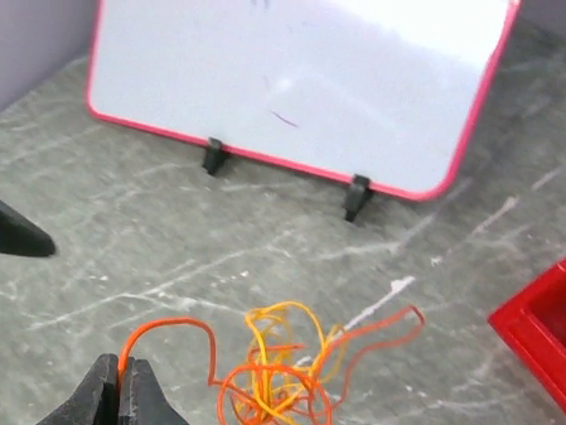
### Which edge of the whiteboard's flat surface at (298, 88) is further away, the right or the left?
the left edge

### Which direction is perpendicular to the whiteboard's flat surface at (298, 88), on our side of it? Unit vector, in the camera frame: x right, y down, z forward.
x=-0.42, y=0.03, z=-0.91

